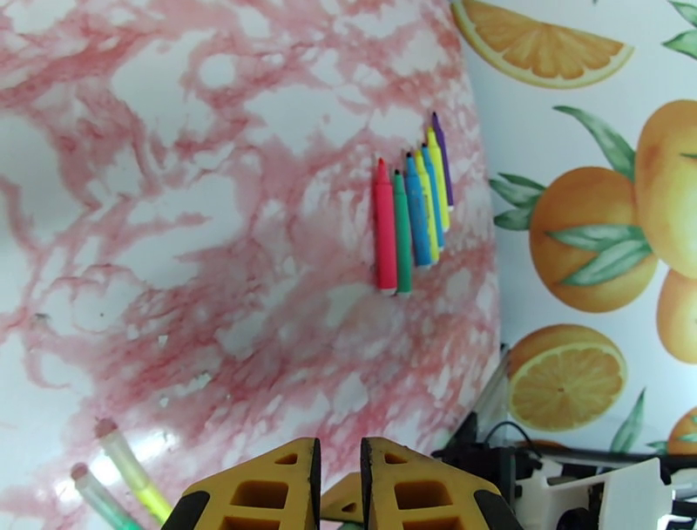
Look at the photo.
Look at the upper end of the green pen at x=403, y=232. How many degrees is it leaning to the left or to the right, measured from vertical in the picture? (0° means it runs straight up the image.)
4 degrees to the left.

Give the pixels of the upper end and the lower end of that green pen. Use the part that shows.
x=398, y=171 and x=406, y=295

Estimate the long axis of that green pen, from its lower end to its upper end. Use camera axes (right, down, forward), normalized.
(-0.06, -0.99, -0.08)

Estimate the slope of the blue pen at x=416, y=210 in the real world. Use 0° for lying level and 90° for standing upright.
0 degrees.

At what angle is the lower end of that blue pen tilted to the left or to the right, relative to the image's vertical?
8 degrees to the right.

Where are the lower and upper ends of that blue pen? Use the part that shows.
x=423, y=266 and x=408, y=153

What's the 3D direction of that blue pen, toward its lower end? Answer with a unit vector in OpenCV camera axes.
(0.15, 0.96, 0.22)

